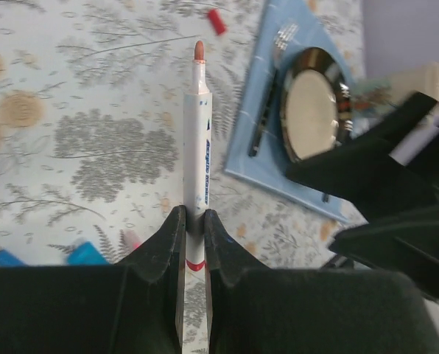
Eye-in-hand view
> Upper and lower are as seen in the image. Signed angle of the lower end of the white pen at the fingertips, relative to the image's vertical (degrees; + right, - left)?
-1
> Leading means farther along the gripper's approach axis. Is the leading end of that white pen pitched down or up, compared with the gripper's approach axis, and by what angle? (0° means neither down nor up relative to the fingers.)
60 degrees up
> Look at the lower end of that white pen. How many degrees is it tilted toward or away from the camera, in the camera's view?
19 degrees away from the camera
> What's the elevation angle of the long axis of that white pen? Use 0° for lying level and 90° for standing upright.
14 degrees
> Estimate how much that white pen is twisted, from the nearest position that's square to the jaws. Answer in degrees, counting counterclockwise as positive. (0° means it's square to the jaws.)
-1
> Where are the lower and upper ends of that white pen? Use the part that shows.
(x=194, y=271) and (x=199, y=40)
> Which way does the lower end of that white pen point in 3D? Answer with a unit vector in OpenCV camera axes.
x=-0.05, y=0.94, z=0.34
